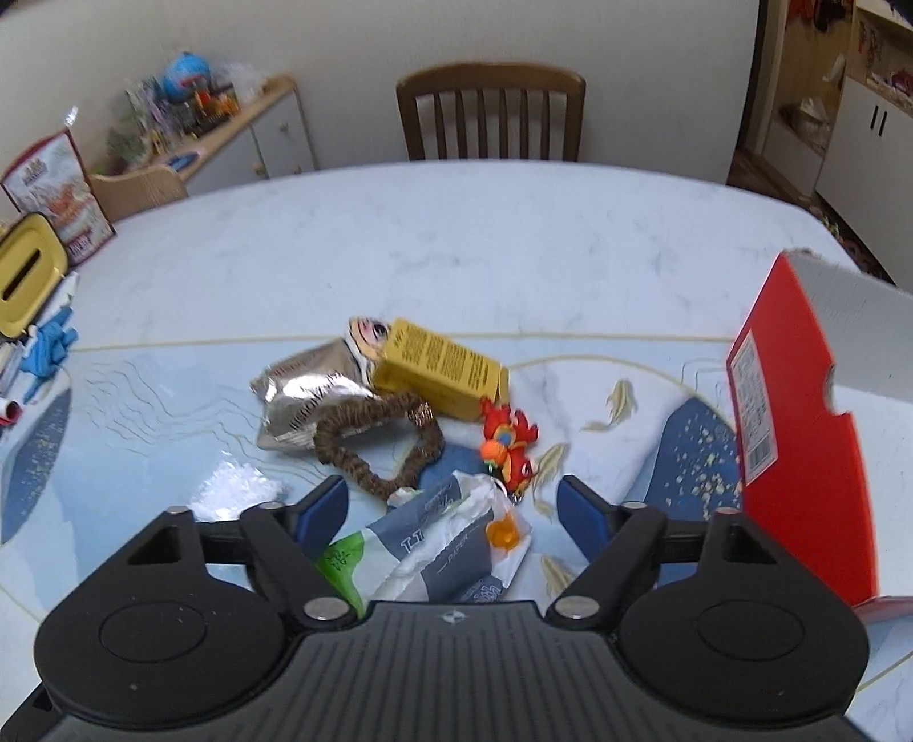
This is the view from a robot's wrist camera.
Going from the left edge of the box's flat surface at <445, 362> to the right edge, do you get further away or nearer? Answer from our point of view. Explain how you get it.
Normal (right, down, forward): x=0.39, y=-0.49, z=-0.78
Result: Further away.
